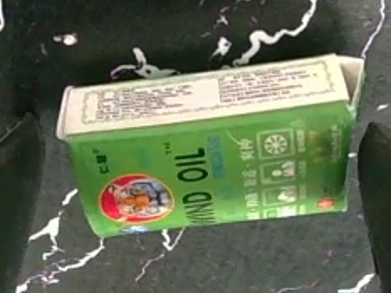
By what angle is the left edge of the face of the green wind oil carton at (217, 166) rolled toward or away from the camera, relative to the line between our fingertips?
Toward the camera by 2°.
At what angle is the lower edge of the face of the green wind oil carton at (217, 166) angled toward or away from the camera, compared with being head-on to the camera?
Away from the camera by 43°.
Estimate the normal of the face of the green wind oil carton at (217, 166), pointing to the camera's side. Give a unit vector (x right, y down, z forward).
x=0.02, y=0.66, z=-0.75
